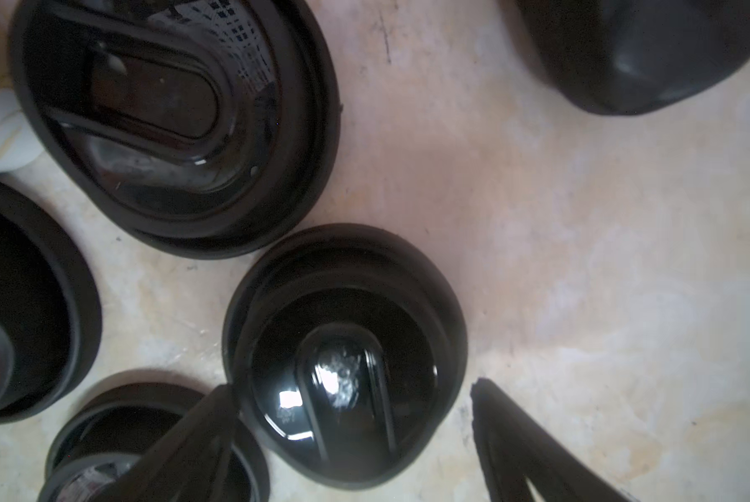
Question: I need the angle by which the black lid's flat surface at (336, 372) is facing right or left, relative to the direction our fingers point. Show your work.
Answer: Normal (right, down, forward): (0.09, 0.25, -0.96)
Fingers: (-0.07, -0.46, 0.89)
Result: right by 1°

